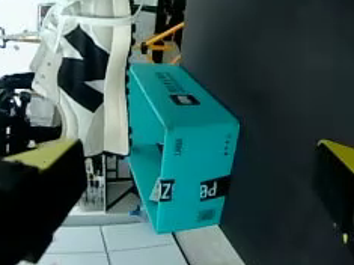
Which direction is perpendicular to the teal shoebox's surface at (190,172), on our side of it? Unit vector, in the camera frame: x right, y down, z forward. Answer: [0.33, 0.46, -0.83]
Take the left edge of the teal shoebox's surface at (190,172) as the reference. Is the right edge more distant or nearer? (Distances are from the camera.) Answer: more distant
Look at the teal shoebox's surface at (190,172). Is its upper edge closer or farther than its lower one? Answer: closer
